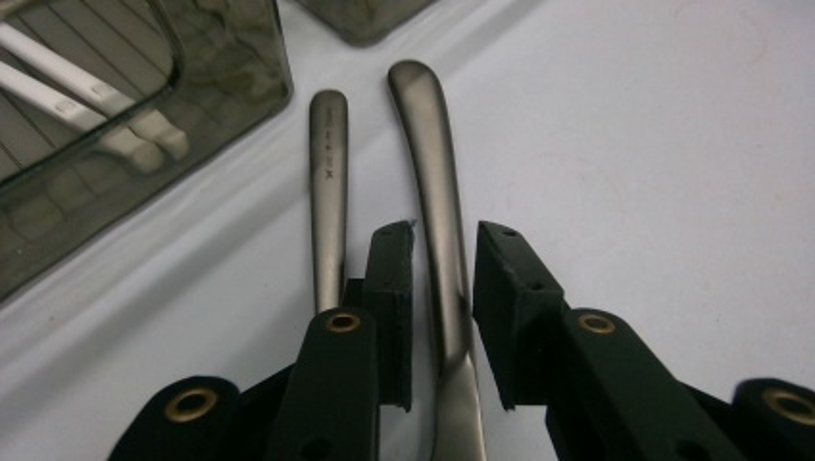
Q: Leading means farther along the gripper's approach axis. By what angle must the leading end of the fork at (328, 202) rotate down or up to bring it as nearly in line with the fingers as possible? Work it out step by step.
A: Ends: upper (326, 90); lower (330, 311)
Axis, lower to upper (right, down, forward): x=-0.09, y=-0.91, z=0.40
Fingers: x=0.00, y=-0.30, z=0.95
Result: Turn it down by 49°.
